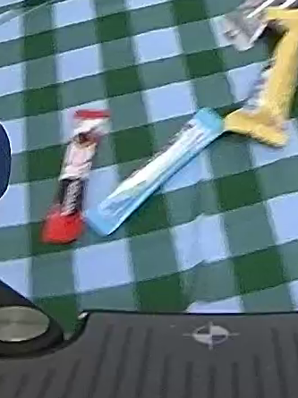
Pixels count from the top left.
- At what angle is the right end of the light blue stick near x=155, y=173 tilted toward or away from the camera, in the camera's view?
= 15° away from the camera.
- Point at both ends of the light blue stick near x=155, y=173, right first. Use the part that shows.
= x=218, y=113 and x=92, y=231
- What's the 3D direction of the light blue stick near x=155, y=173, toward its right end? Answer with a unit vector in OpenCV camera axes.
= (0.70, -0.68, 0.22)
